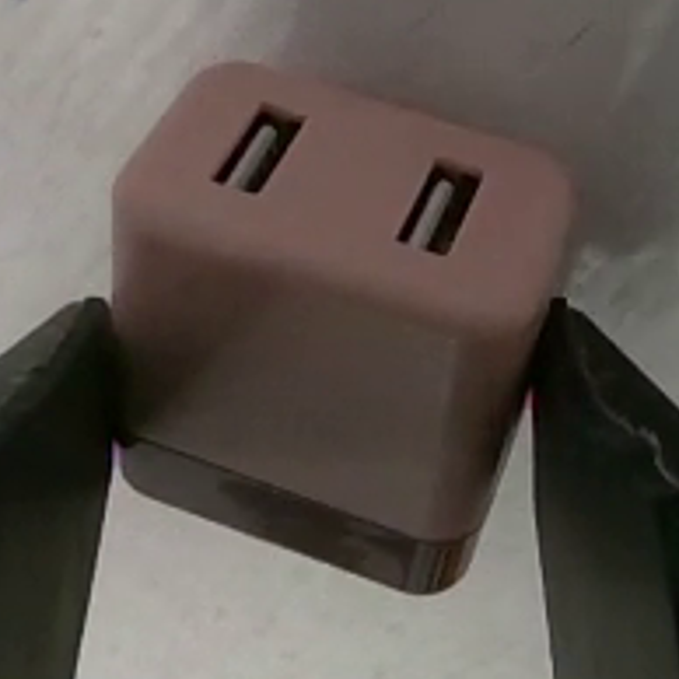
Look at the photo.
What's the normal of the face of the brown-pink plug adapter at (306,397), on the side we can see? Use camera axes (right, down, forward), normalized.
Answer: x=-0.32, y=0.63, z=-0.71
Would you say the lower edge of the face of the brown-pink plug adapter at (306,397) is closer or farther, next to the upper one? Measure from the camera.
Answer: farther
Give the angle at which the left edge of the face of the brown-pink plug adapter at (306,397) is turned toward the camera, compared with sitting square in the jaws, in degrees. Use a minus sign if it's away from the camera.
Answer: -17
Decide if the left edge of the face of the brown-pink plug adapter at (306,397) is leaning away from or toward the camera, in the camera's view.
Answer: away
